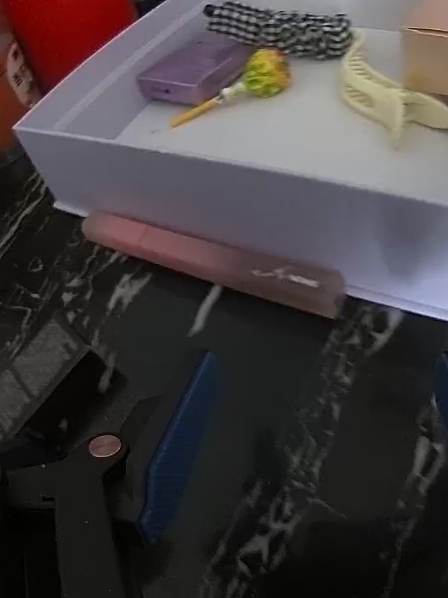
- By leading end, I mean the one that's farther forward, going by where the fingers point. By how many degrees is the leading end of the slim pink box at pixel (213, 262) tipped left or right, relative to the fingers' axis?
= 69 deg left
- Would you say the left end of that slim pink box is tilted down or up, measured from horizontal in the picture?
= Up
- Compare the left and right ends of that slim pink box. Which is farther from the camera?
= Left
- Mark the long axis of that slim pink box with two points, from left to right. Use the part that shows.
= (83, 220) and (344, 300)
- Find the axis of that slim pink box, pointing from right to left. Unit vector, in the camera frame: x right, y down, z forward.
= x=-0.84, y=-0.28, z=0.47
